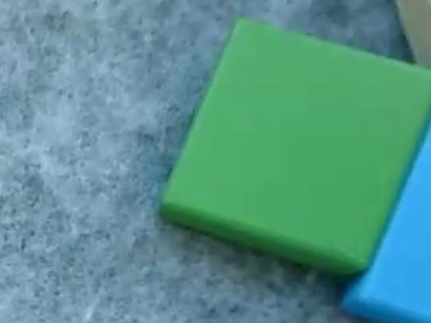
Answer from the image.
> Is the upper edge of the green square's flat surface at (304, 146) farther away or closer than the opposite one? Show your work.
Normal (right, down, forward): [0.20, -0.32, -0.93]
Result: Farther away.
